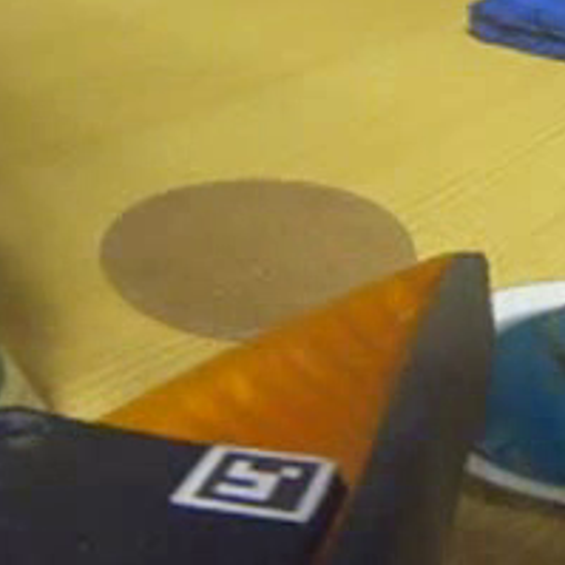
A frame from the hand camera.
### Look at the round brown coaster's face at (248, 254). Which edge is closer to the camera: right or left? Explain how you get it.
Normal (right, down, forward): (-0.08, -0.78, -0.62)
Result: the right edge

